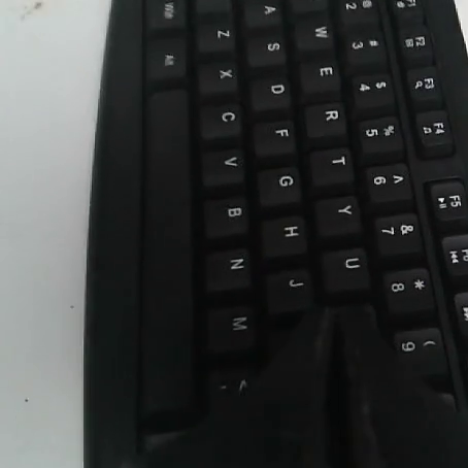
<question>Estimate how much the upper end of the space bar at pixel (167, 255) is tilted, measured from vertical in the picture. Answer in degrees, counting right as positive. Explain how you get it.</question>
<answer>Ends: upper (166, 89); lower (167, 428)
Result: 0</answer>
